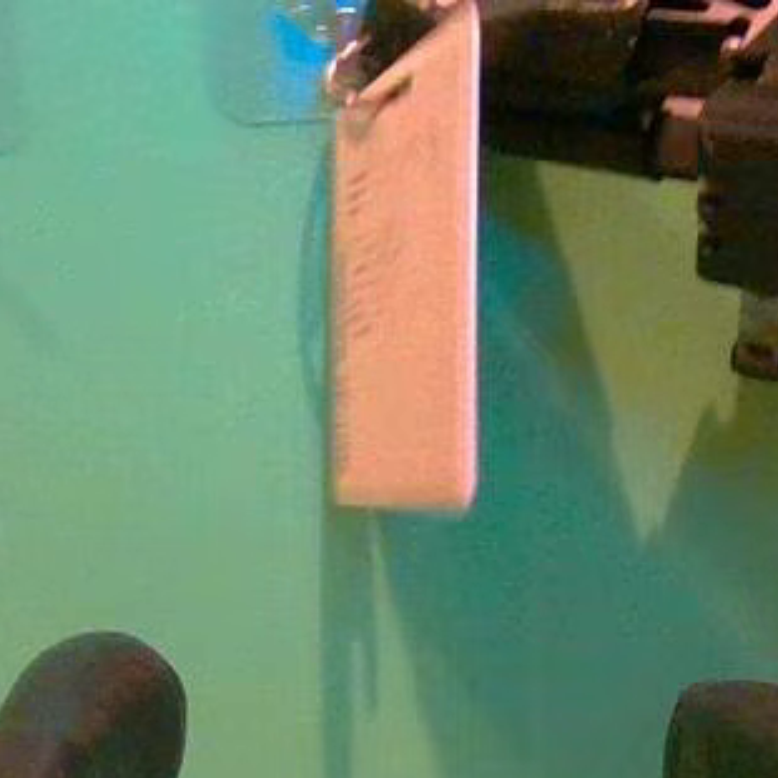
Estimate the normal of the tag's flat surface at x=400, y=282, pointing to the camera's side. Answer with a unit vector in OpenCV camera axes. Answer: [-0.88, -0.01, -0.48]
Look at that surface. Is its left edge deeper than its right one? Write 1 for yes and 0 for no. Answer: 1
